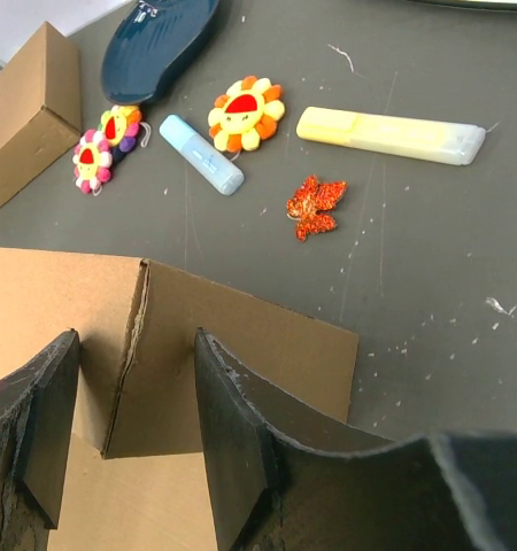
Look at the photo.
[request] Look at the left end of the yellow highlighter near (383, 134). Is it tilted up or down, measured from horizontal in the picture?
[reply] Up
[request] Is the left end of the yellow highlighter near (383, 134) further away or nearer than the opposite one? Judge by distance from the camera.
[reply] Further away
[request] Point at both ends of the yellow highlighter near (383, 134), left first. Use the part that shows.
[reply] (298, 120) and (479, 149)
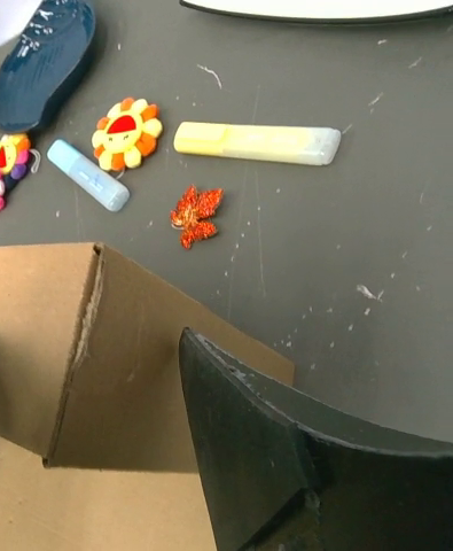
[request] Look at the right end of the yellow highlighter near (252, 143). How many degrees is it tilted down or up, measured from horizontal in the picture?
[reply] 4 deg down
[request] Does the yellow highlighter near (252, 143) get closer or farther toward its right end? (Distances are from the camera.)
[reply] Closer
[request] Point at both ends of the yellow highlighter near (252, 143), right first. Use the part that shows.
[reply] (338, 149) and (174, 138)
